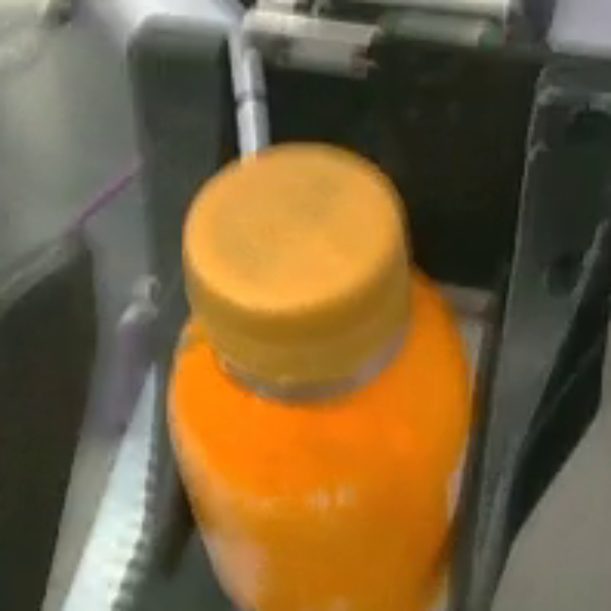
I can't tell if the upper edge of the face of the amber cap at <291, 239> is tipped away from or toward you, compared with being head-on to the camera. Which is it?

Away

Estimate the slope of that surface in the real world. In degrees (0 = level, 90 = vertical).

1°

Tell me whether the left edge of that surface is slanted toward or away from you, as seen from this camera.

Away

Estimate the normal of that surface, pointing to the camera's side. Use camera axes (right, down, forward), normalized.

x=-0.14, y=-0.59, z=-0.80

